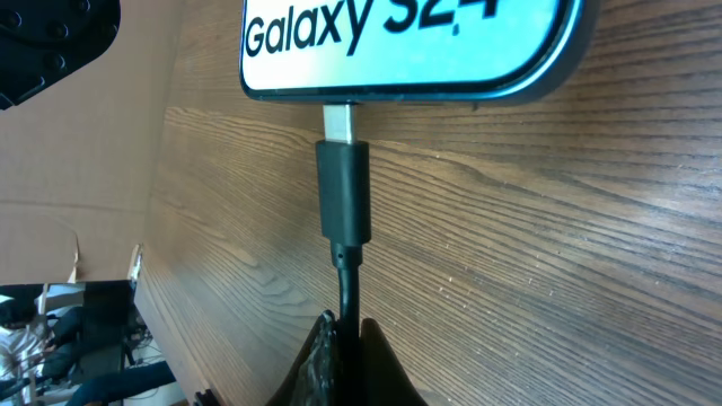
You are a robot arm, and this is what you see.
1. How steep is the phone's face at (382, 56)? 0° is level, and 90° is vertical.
10 degrees.
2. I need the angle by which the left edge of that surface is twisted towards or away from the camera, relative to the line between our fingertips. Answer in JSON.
{"direction": "away", "degrees": 44}
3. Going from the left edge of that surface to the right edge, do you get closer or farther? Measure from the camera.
Closer.
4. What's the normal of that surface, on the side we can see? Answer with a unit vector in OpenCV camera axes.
x=-0.69, y=0.08, z=-0.72
